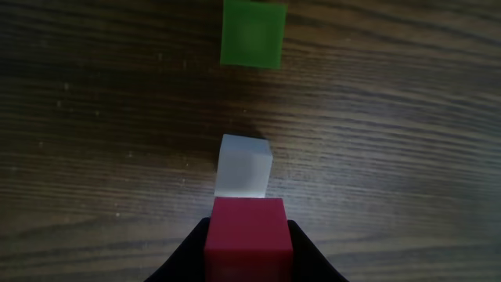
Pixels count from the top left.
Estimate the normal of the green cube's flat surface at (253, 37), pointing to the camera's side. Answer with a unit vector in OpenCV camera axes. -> x=0.07, y=0.27, z=-0.96
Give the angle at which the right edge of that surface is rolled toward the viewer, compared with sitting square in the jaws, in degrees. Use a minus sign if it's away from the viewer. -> -7
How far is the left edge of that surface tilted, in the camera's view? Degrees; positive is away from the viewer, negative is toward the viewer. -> -5
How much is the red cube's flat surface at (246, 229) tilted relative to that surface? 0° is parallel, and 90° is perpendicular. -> 79°.
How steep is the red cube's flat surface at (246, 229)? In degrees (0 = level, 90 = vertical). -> 80°.
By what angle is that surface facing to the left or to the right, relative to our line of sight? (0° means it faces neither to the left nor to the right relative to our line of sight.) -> Right by 5°.
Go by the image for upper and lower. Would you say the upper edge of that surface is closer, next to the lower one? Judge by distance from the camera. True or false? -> False.
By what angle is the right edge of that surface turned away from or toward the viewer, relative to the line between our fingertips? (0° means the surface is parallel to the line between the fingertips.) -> Away by 4°.
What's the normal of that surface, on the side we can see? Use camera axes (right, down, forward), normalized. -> x=0.07, y=-0.89, z=-0.44
